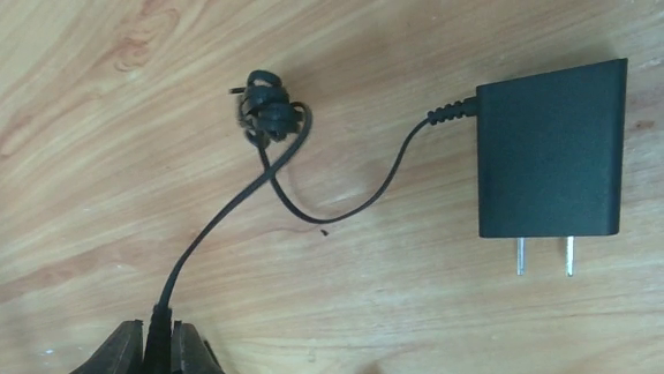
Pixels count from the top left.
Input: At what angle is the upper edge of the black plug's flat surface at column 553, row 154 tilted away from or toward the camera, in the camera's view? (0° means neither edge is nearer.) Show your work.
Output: Normal (right, down, forward): x=-0.33, y=0.14, z=-0.93
Result: 5 degrees toward
